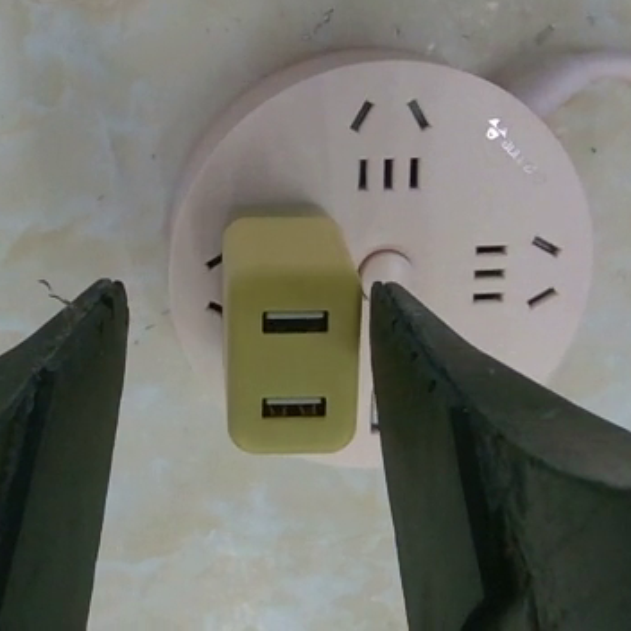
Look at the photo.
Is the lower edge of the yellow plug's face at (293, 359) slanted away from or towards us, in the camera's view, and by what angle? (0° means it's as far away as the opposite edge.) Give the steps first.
Normal (right, down, forward): [0.10, 0.38, -0.92]
Result: away from us by 25°
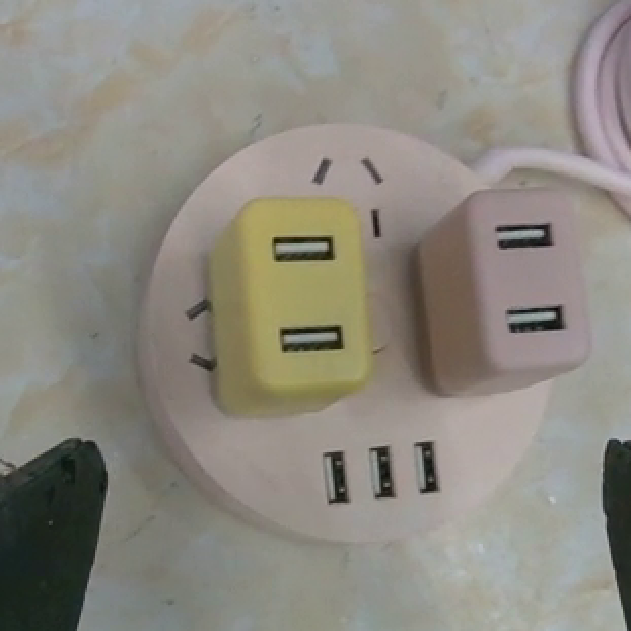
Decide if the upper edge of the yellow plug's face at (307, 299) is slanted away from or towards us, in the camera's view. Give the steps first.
Normal (right, down, forward): [0.25, -0.17, -0.95]
Result: away from us
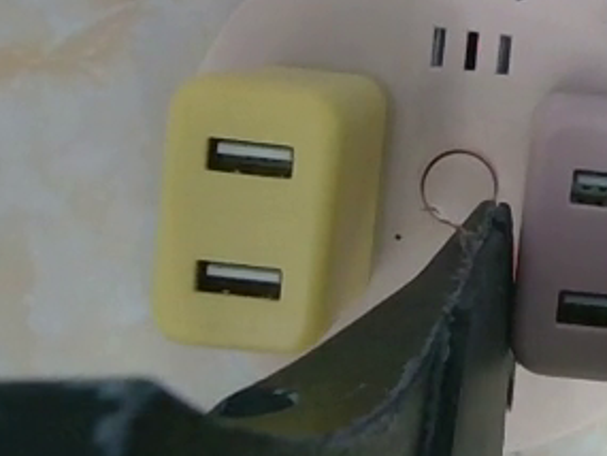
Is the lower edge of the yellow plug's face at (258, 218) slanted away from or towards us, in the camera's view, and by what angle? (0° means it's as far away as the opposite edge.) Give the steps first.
Normal (right, down, forward): [-0.23, 0.12, -0.97]
Result: away from us by 7°
